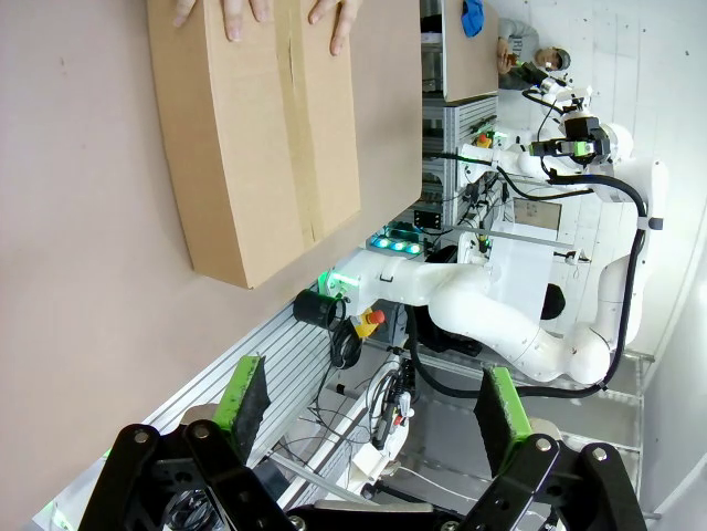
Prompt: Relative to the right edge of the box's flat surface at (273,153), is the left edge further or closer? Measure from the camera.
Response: closer

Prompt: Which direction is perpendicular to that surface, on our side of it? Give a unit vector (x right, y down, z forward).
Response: x=0.85, y=0.19, z=-0.49

